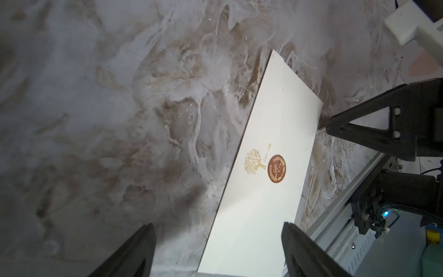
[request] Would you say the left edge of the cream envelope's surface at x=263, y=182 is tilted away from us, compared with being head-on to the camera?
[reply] Nope
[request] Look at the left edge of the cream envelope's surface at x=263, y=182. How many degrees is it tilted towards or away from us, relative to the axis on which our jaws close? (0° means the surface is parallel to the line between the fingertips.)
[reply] 28° towards
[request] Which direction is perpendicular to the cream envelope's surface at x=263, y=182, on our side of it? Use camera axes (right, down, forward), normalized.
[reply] x=0.48, y=-0.03, z=-0.87
